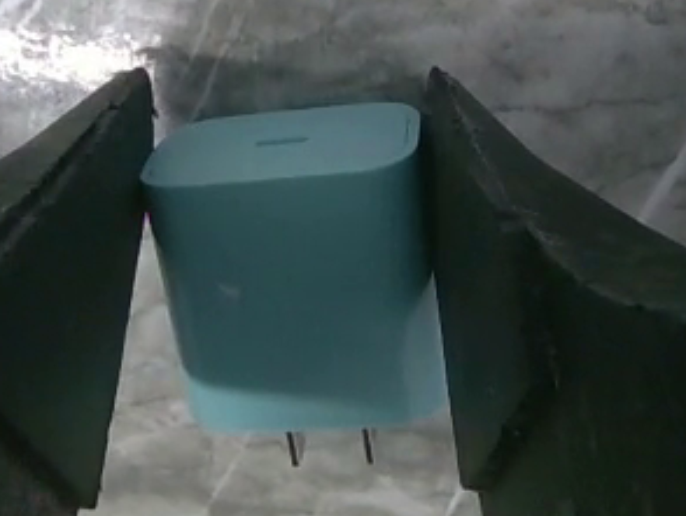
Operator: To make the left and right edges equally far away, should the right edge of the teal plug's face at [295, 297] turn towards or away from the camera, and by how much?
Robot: Turn it 7° away from the camera
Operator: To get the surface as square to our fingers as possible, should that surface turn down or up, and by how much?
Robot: Turn it 38° down
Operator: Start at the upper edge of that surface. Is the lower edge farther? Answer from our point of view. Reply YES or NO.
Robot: YES
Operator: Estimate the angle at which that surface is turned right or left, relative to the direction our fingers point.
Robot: 5° left
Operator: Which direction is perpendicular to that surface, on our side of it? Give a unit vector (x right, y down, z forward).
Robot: [-0.06, 0.48, -0.87]
